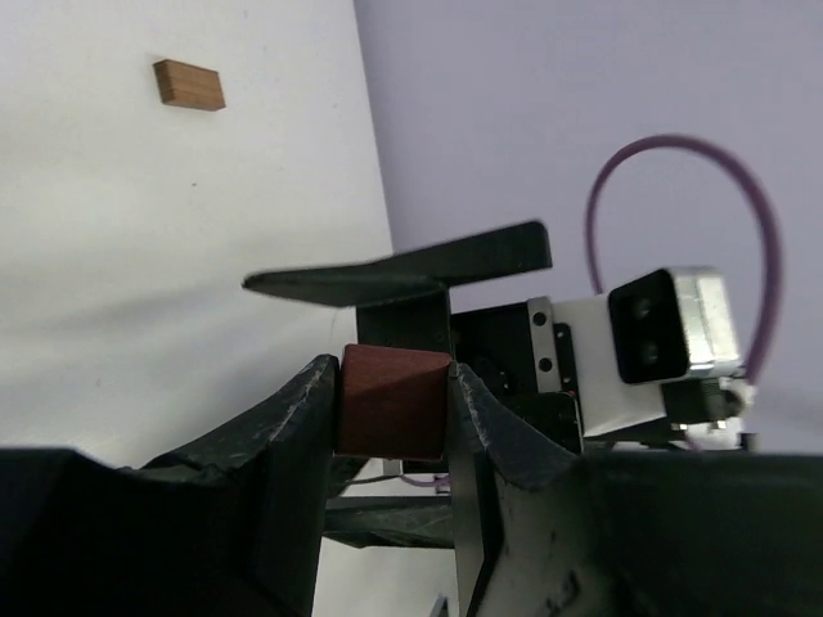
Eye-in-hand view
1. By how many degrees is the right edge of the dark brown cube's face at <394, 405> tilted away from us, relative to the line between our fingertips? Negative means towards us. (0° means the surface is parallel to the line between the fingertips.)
2
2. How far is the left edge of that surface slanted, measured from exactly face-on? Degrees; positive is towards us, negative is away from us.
0
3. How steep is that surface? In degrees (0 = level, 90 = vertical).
68 degrees
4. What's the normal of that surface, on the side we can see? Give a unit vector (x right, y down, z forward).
x=0.03, y=-0.10, z=-0.99
